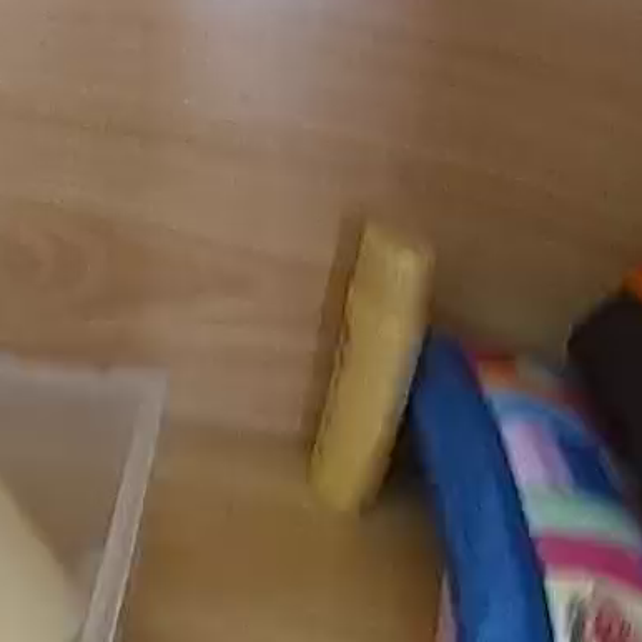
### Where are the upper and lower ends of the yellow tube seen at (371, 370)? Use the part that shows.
(398, 229) and (338, 511)

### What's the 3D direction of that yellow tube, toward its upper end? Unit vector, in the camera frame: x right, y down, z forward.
x=0.19, y=-0.91, z=-0.36

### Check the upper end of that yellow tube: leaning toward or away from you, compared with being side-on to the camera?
toward

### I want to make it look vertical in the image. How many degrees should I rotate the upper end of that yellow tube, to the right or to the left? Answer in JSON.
{"turn": "left", "degrees": 12}

